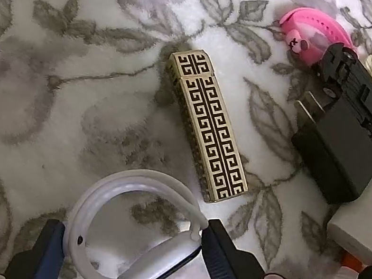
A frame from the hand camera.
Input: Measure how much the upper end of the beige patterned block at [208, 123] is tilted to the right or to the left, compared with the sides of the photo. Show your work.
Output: Ends: upper [184, 49]; lower [227, 198]
Result: 16 degrees left
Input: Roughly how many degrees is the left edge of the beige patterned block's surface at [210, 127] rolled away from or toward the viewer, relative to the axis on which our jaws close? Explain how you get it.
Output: Normal (right, down, forward): (0.28, -0.22, -0.93)
Line between the fingertips: (0.98, 0.01, 0.20)
Result: 5 degrees toward
